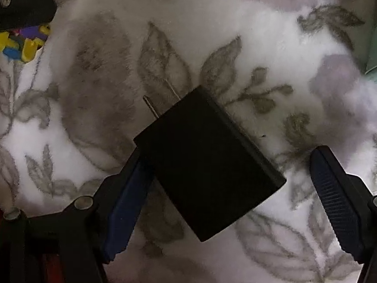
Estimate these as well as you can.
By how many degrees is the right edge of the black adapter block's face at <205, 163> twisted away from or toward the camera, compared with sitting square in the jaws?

11° toward.

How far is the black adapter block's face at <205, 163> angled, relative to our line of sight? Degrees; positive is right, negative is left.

-16

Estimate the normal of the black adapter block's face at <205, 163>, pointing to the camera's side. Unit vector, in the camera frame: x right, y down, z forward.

x=-0.34, y=0.01, z=-0.94

